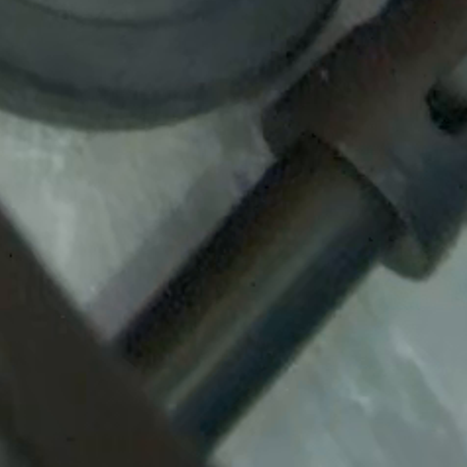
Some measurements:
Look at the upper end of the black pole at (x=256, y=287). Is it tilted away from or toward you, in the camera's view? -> away from me
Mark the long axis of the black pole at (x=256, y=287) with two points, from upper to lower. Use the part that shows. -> (x=358, y=175) and (x=153, y=401)
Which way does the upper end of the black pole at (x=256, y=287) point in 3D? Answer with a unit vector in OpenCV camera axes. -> (0.69, -0.67, 0.27)
